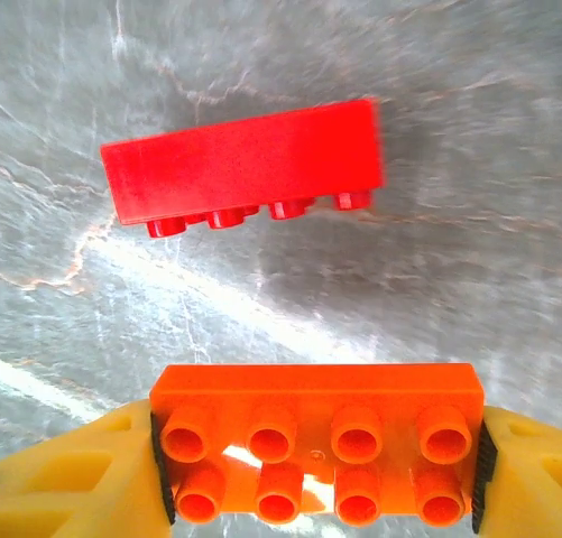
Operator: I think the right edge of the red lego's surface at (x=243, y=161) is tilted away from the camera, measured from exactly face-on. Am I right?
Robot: no
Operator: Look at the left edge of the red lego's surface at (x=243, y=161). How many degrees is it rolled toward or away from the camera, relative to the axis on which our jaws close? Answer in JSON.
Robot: {"direction": "away", "degrees": 5}
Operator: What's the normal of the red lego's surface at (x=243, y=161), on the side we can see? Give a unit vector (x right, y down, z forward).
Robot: [-0.19, 0.27, -0.94]
